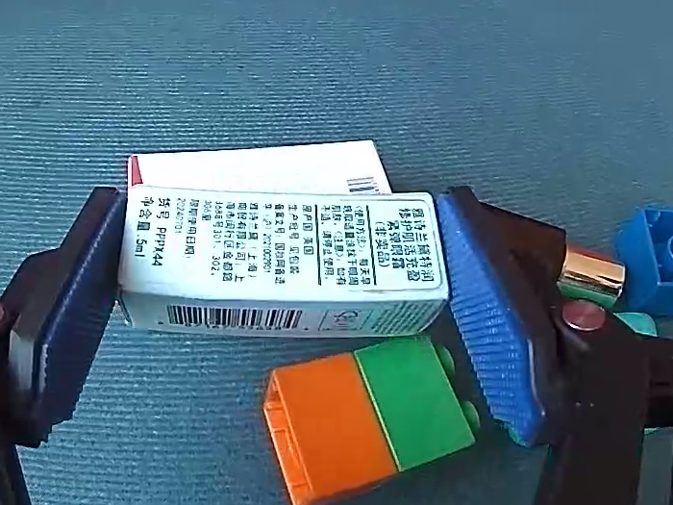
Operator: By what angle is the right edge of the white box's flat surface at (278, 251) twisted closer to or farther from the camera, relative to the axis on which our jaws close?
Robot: farther by 2 degrees
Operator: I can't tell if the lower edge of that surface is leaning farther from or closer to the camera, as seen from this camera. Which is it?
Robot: closer
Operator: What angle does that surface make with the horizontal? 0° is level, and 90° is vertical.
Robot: 4 degrees
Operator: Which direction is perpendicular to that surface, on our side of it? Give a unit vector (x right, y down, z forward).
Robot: (0.13, -0.47, -0.87)
